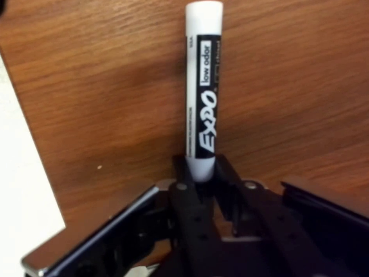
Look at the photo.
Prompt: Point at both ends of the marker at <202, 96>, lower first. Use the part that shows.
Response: <199, 182> and <205, 0>

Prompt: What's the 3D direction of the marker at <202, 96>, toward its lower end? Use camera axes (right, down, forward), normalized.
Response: x=-0.02, y=0.97, z=0.22

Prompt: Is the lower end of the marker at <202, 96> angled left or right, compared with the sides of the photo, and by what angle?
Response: Left by 2°

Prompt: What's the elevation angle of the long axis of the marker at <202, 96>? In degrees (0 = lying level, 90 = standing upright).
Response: 1°

